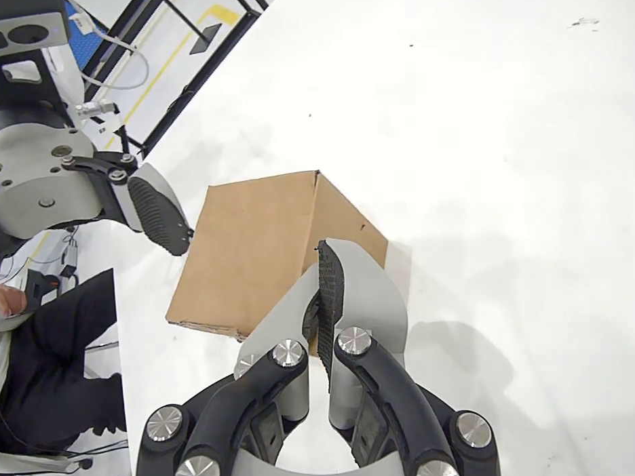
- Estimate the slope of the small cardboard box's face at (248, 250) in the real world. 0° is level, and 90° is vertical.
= 1 degree
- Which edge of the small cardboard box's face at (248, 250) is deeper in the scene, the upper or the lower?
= Upper
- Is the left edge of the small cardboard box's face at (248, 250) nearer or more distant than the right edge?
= More distant
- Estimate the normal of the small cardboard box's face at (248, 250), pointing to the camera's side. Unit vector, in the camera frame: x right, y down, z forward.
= [-0.60, -0.35, -0.72]
